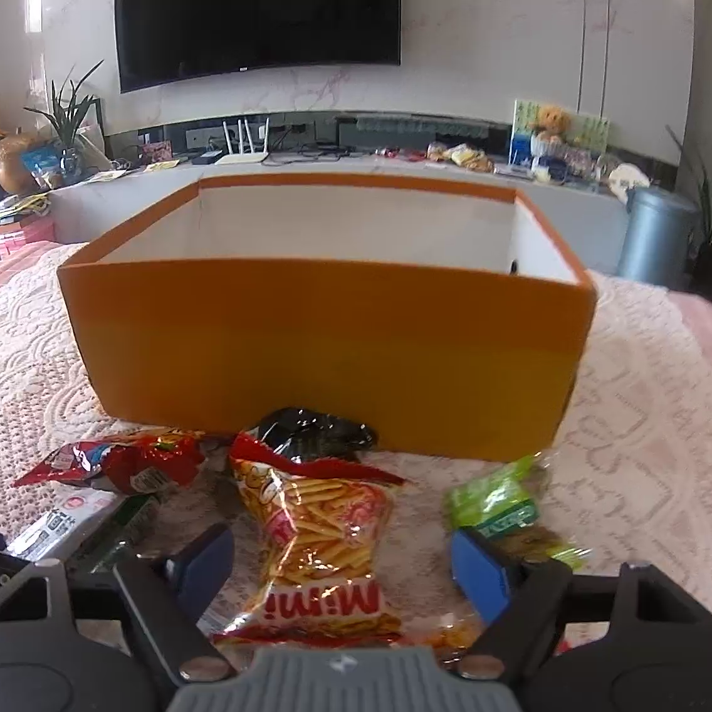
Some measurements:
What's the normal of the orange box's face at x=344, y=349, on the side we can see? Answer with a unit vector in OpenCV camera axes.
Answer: (-0.13, 0.55, -0.83)
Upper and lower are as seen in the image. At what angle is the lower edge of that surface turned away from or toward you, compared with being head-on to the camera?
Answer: away by 33 degrees
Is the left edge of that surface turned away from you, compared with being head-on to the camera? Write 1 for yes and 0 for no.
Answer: 1
